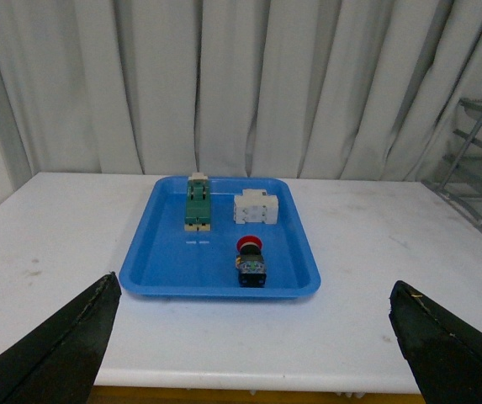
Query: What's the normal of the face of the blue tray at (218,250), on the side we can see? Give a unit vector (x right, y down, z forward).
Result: (0.05, -0.86, -0.50)
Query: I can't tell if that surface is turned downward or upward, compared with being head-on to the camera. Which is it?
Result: Up.
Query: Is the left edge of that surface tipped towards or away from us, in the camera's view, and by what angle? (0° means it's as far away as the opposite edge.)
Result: Towards by 1 degree.
